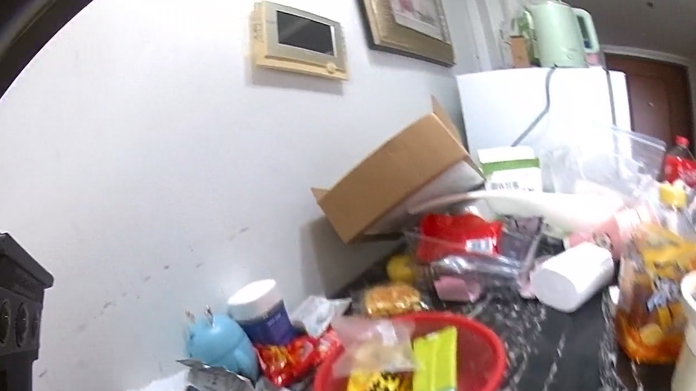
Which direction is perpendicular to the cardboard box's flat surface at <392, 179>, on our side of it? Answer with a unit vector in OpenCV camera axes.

x=-0.43, y=-0.02, z=-0.90

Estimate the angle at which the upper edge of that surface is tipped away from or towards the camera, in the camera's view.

5° away from the camera

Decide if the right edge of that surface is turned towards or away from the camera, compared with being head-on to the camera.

towards the camera

